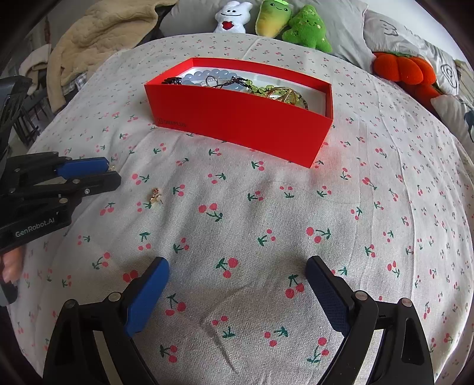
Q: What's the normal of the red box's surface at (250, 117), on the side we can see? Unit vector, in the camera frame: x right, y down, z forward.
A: (-0.37, 0.76, -0.53)
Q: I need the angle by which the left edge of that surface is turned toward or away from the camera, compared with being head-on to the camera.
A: 22 degrees away.
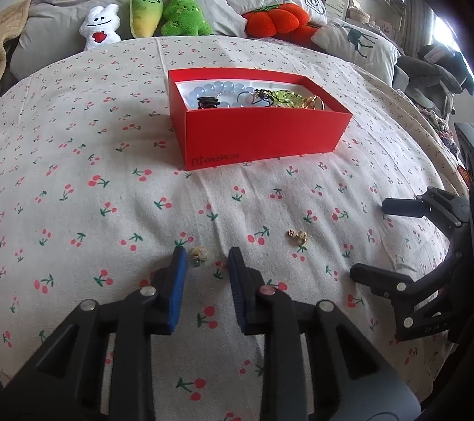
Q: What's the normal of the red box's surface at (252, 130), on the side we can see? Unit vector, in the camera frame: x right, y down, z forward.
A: (0.35, 0.81, -0.47)
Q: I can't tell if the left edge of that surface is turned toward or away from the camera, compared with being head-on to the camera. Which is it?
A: Toward.
